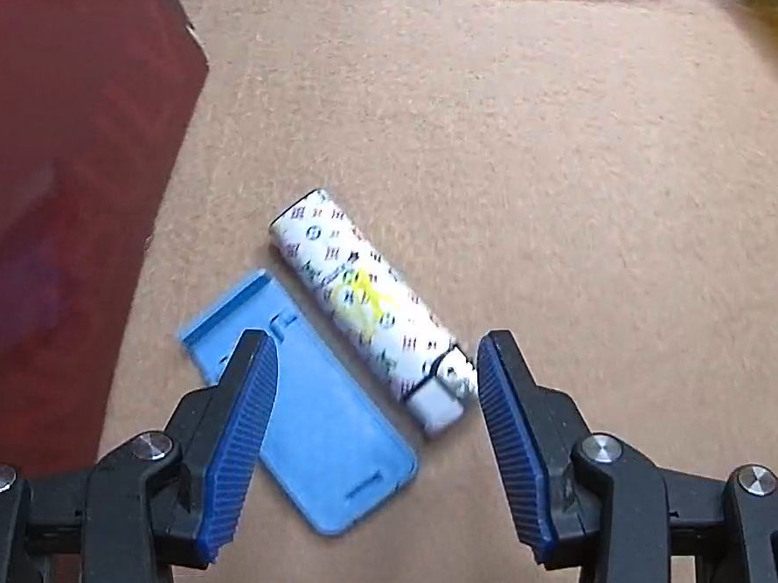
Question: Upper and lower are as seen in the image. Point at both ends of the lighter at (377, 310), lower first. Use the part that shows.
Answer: (464, 415) and (293, 203)

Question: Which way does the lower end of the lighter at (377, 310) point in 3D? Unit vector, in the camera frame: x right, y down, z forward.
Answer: (0.62, 0.75, -0.24)

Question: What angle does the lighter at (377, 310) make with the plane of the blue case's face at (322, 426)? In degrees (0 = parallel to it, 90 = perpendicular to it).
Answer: 1 degree

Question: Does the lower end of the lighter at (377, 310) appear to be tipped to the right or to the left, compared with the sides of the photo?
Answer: right

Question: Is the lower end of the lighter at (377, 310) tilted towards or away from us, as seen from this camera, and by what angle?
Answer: towards by 14 degrees

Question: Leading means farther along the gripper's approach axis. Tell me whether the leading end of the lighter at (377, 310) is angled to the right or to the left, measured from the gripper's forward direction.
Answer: left

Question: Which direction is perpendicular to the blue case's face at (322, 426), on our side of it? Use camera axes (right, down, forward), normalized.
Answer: (-0.11, -0.25, -0.96)

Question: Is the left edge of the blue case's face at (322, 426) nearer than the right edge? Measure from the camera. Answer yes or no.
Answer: no

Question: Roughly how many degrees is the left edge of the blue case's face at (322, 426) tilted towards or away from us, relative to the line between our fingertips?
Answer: away by 8 degrees

